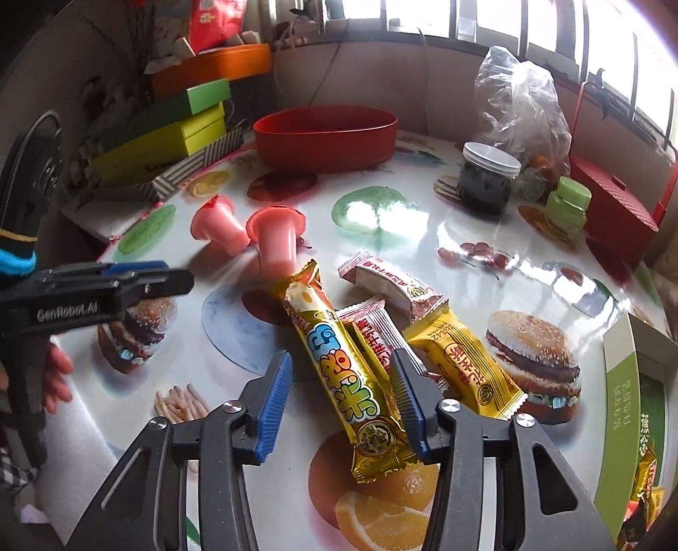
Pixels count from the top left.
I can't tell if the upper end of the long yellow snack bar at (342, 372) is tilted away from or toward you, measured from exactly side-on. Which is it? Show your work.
Ends: upper (291, 269); lower (397, 471)
Axis, lower to upper (right, down, forward): x=-0.43, y=-0.66, z=0.62
Result: Away from me.
